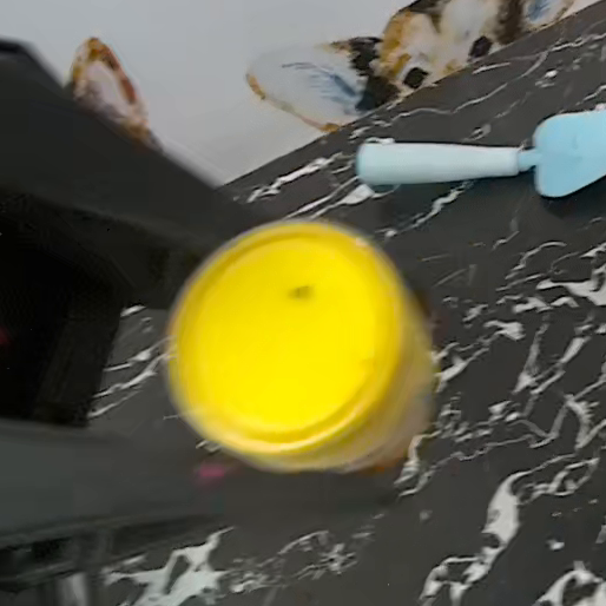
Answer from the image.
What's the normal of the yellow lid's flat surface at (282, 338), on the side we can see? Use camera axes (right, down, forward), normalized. [-0.46, -0.48, -0.75]
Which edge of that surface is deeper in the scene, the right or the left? The left edge.
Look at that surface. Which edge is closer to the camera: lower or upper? The lower edge.
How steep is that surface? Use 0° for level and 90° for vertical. 9°.
